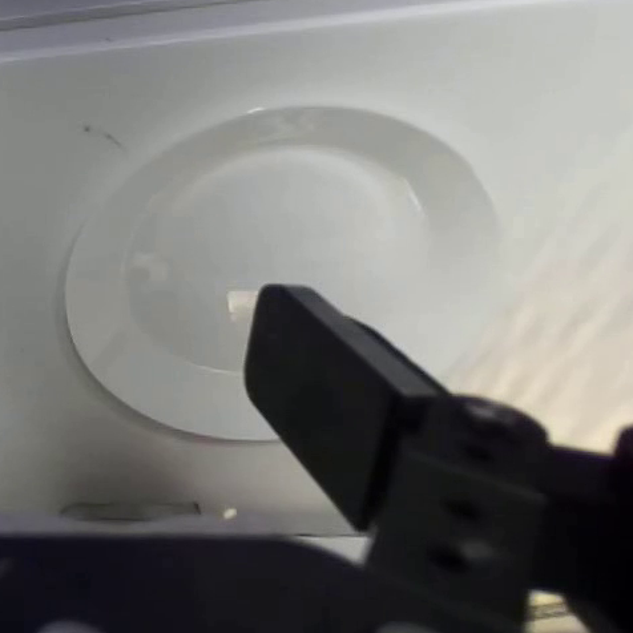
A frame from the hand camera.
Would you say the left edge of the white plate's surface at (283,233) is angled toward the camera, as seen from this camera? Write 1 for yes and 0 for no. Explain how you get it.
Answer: Normal (right, down, forward): x=0.27, y=0.58, z=-0.77
Result: 1
